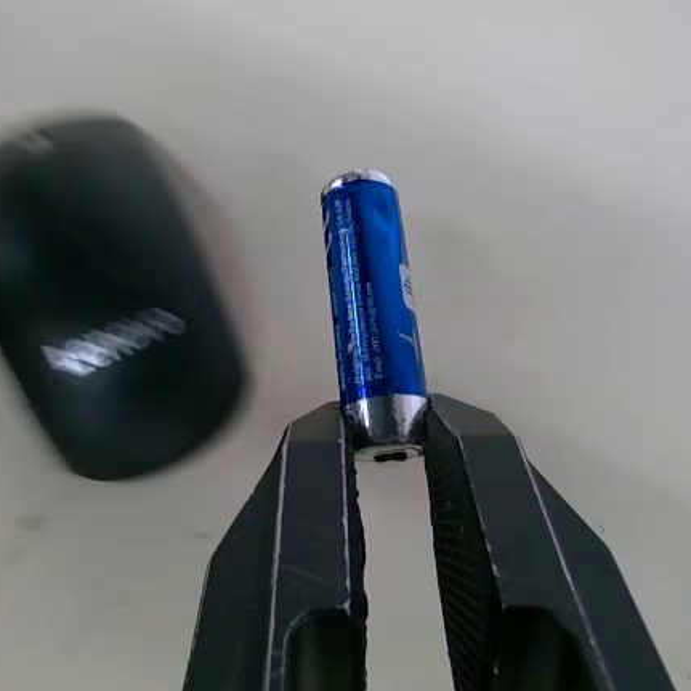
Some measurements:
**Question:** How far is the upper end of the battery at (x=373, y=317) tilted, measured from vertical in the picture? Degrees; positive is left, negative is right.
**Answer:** 6

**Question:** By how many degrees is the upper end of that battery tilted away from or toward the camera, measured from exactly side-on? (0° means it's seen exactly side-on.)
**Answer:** 25 degrees away.

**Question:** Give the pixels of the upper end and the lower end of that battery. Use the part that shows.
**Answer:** (x=356, y=170) and (x=389, y=459)

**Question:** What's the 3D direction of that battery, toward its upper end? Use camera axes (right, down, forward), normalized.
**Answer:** [-0.09, -0.93, 0.36]

